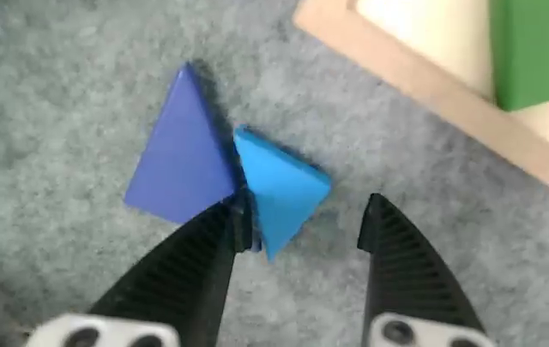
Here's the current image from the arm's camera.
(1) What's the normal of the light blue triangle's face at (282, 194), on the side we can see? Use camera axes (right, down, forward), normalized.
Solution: (-0.08, 0.52, -0.85)
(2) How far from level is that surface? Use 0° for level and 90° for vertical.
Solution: 5 degrees
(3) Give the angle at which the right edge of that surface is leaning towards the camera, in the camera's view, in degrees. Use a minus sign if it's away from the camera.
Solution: 4
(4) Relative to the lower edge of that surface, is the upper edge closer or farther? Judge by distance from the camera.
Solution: Closer
